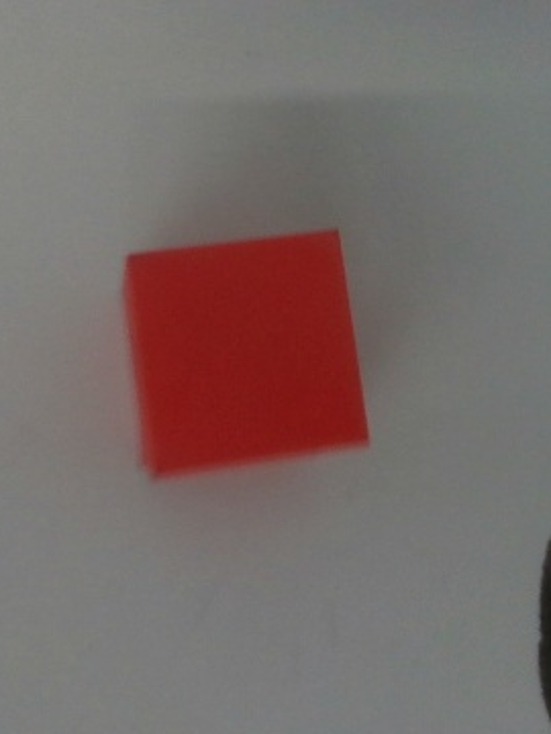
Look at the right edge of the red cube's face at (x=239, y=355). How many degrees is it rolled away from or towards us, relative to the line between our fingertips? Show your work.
Normal (right, down, forward): [0.16, -0.12, -0.98]
Line between the fingertips: [1.00, -0.04, 0.04]
Result: 7° away

